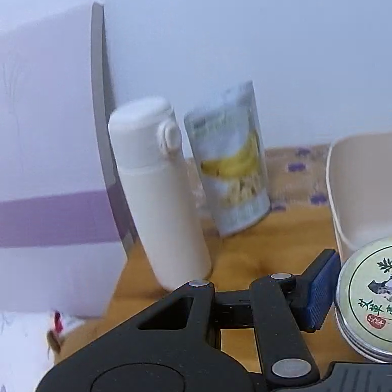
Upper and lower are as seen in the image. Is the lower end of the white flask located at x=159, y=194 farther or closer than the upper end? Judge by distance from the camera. Farther
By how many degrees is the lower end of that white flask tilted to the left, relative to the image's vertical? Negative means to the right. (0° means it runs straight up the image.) -15
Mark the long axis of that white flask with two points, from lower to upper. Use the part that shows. x=189, y=286 and x=138, y=99
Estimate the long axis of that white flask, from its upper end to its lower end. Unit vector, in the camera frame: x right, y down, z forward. [0.21, 0.86, 0.47]
